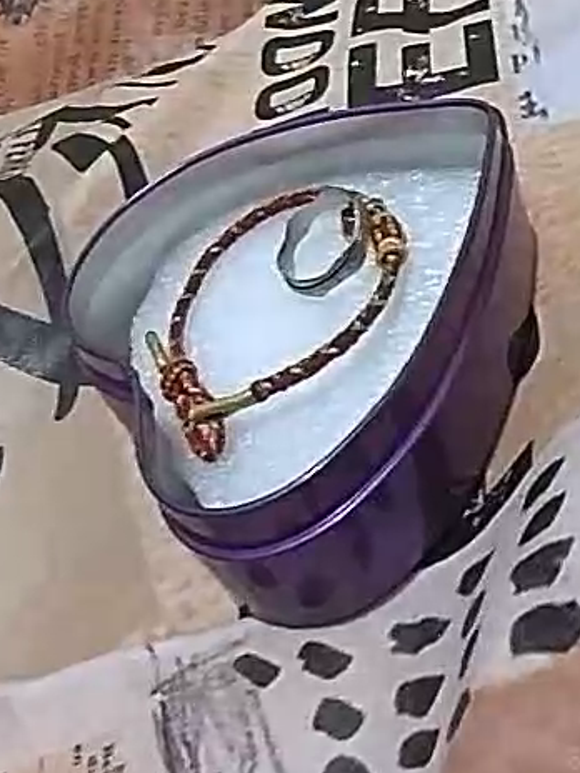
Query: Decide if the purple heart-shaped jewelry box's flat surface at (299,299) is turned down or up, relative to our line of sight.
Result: up
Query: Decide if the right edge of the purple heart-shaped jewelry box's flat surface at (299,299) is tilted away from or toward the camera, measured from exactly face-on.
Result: toward the camera
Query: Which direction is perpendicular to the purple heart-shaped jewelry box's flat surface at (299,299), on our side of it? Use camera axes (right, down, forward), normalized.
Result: (-0.44, -0.60, -0.66)
